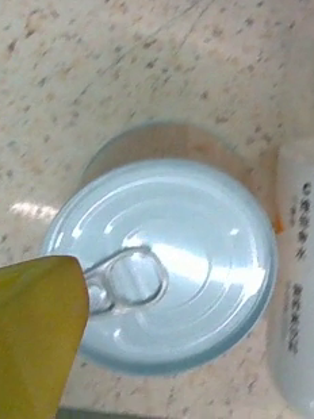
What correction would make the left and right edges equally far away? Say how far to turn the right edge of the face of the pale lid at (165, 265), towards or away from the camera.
Turn it away from the camera by 2°.
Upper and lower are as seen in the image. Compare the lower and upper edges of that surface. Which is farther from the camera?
Lower.
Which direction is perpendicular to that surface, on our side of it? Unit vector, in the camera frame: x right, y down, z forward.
(-0.06, 0.36, -0.93)
